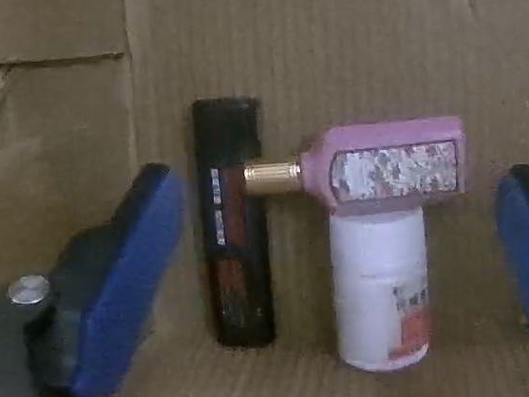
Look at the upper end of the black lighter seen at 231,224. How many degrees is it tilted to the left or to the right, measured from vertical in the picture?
To the left by 7°
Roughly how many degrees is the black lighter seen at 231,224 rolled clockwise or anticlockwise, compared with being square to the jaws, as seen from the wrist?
Anticlockwise by 5°
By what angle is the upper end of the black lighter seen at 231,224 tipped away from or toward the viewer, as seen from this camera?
Toward the viewer by 18°
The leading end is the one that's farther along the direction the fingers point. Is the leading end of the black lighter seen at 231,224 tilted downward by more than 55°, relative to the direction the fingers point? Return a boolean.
False
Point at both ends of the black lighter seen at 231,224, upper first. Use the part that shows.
217,97 and 250,349
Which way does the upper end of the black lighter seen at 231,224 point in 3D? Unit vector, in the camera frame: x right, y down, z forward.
(-0.10, -0.96, -0.26)
